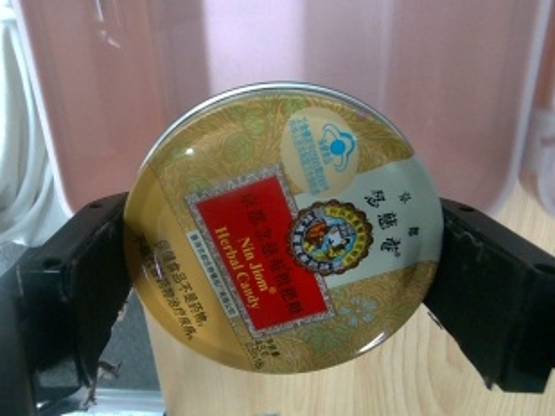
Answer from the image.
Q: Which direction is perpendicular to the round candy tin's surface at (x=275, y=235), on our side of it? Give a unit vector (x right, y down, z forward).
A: (0.06, 0.34, -0.94)
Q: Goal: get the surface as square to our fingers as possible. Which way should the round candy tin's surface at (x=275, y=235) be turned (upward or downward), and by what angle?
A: Turn it 1 degree upward.
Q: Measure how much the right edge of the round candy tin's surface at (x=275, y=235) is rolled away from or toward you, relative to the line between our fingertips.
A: 3 degrees toward me.
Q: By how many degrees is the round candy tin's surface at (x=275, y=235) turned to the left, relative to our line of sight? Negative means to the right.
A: -4
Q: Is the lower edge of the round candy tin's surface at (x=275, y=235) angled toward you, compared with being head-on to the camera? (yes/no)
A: No.
